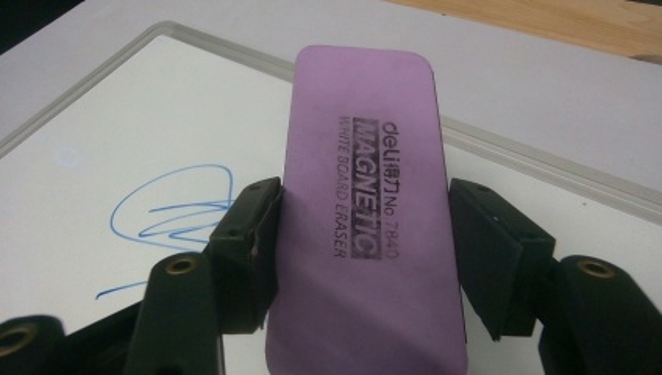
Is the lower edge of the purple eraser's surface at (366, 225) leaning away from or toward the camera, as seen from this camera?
Toward.
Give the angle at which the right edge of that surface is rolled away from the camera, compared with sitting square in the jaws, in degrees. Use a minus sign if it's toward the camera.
-1
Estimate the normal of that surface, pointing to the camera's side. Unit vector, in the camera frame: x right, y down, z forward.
x=0.00, y=-0.39, z=-0.92
